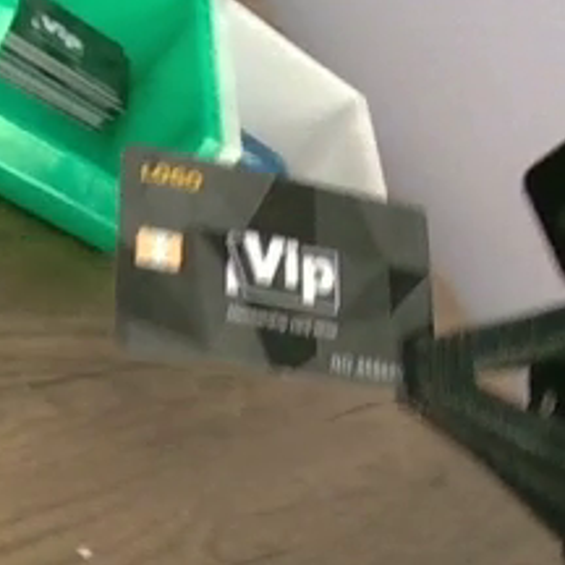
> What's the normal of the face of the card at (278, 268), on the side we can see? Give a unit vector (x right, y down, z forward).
[0.41, -0.32, -0.85]
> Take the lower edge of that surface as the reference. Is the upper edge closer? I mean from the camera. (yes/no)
no
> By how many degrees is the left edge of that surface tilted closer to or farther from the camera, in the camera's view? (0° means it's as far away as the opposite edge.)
closer by 26 degrees
